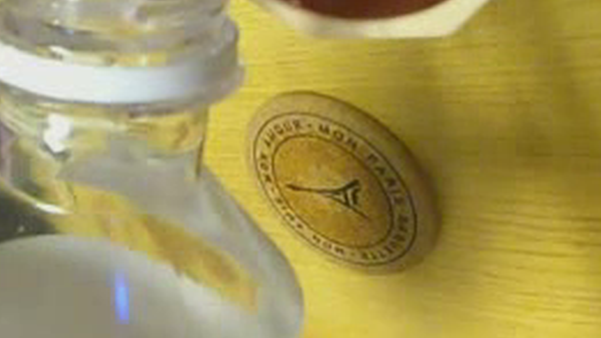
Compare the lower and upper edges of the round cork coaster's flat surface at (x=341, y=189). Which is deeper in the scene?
The lower edge.
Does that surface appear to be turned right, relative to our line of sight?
No.
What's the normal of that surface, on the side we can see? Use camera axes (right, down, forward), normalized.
(-0.62, 0.54, -0.57)
